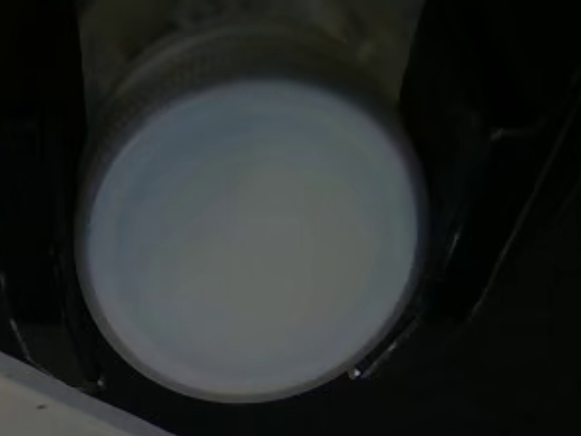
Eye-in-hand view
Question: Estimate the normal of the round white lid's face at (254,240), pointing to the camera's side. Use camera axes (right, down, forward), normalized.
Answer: x=0.15, y=0.31, z=-0.94

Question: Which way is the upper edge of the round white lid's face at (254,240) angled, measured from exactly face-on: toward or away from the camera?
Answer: Toward

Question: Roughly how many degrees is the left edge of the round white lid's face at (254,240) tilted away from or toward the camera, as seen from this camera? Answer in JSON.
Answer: {"direction": "toward", "degrees": 7}

